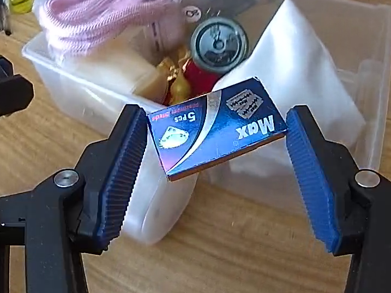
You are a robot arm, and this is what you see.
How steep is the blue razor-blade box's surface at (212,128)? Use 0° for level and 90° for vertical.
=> 15 degrees.
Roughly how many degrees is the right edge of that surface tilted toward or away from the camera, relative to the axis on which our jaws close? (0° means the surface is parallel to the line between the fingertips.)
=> Toward by 4 degrees.
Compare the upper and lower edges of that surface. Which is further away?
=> Upper.
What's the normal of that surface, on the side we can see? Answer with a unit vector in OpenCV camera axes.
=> [-0.11, -0.31, -0.94]
